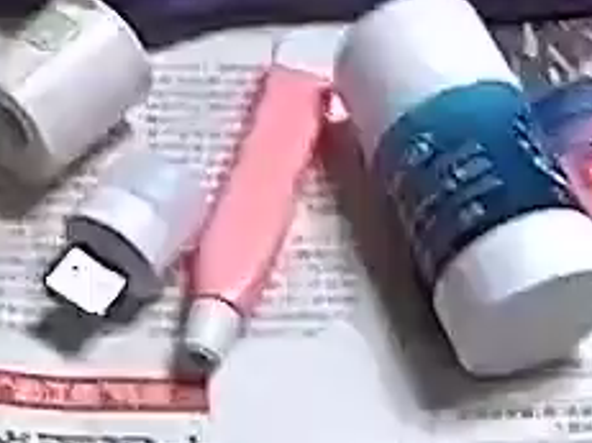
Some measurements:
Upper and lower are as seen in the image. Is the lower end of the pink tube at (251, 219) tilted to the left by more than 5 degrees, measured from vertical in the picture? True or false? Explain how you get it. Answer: Ends: lower (191, 375); upper (308, 62)
Result: True.
